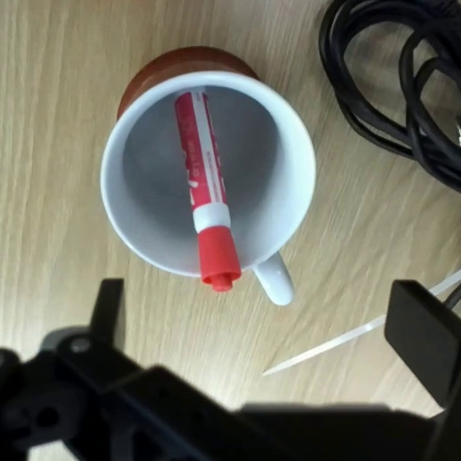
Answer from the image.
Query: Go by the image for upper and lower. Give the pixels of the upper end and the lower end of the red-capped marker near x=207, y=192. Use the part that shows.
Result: x=190, y=90 and x=223, y=291
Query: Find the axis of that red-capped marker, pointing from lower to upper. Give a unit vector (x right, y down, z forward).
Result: [-0.16, -0.90, 0.40]
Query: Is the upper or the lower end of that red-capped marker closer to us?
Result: Lower
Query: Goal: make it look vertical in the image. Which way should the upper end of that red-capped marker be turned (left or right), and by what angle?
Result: Turn it right by 9 deg
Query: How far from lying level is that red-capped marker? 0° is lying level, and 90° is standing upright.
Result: 50 deg
